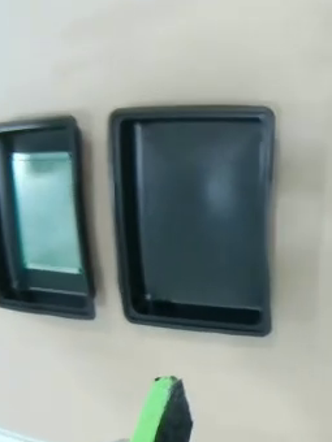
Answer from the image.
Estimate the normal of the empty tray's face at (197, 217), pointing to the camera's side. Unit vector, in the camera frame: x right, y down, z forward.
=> (-0.39, 0.25, -0.88)
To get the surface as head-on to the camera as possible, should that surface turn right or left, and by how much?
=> turn it right by 20 degrees
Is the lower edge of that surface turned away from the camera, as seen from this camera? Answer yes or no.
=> yes
